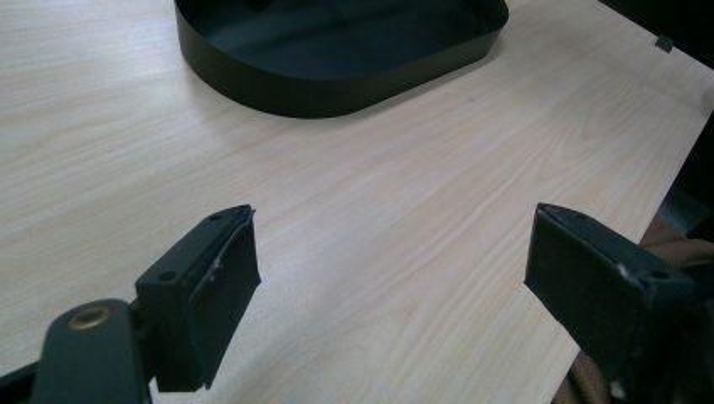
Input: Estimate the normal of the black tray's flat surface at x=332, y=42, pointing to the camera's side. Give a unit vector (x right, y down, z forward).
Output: (0.26, -0.54, -0.80)
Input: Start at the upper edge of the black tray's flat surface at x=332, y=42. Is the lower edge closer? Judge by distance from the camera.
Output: Yep
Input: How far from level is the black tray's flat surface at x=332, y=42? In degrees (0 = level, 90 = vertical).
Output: 2 degrees
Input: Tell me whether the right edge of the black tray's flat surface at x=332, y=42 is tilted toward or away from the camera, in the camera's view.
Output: Away from the camera
